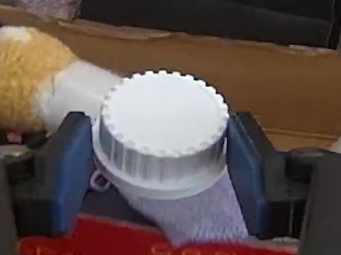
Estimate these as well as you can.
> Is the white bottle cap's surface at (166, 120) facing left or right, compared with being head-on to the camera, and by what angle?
3° left.
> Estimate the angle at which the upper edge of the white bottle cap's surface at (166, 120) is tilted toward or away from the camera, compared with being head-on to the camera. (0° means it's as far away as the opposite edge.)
45° away.
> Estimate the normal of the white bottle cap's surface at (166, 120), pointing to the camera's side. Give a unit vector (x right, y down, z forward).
[-0.03, -0.70, -0.72]
